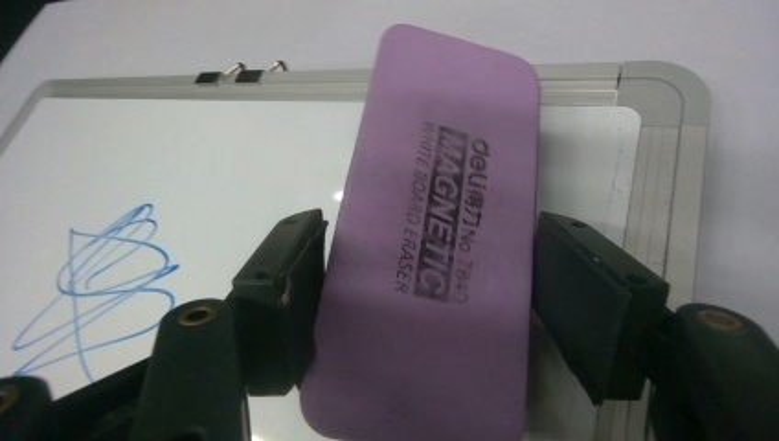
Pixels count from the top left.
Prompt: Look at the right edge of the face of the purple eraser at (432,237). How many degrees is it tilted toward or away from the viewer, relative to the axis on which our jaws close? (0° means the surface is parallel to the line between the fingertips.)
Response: away by 3 deg

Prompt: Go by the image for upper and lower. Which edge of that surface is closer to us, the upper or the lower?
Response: lower

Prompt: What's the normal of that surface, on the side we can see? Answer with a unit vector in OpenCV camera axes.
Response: (0.07, -0.31, -0.95)

